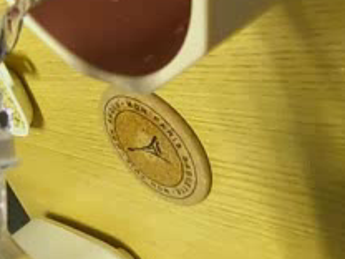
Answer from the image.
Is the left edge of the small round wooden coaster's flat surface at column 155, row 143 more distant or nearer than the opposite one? More distant.
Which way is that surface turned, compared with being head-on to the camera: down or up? Down.
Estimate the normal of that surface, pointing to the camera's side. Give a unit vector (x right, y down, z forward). [-0.70, 0.42, -0.58]
